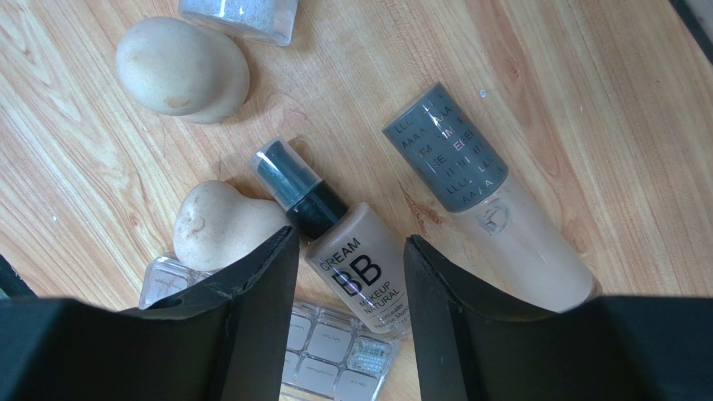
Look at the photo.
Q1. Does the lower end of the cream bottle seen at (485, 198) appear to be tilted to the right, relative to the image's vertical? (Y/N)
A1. Y

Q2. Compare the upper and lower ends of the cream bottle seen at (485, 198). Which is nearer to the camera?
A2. the upper end

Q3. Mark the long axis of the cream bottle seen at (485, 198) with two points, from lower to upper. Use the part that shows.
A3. (571, 309) and (410, 102)

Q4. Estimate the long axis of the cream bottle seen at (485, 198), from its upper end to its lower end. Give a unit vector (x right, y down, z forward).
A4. [0.64, 0.74, 0.19]

